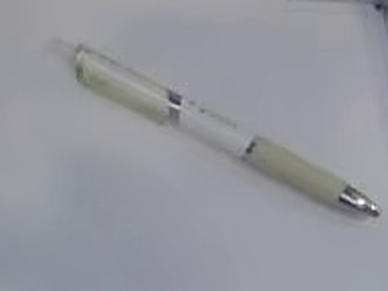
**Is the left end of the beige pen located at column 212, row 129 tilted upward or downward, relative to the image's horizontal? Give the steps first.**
Ends: left column 59, row 52; right column 379, row 213
Result: up

